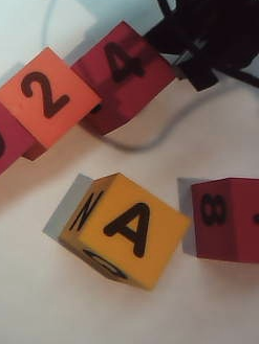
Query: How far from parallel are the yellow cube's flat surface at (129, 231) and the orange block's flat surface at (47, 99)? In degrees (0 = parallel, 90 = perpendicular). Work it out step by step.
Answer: Normal (right, down, forward): [0.35, -0.12, -0.93]
Other normal: [0.32, -0.09, -0.94]
Result: 3 degrees
